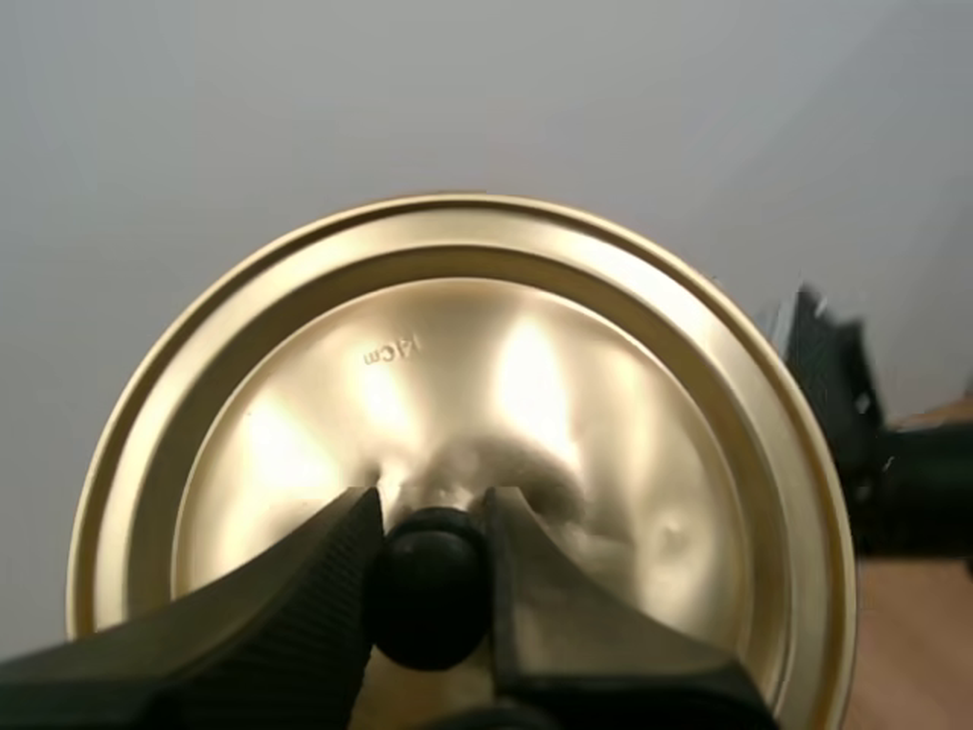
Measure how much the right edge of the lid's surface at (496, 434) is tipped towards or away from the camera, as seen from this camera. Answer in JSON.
{"direction": "towards", "degrees": 3}
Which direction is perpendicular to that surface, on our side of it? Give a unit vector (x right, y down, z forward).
(-0.07, -0.16, -0.99)
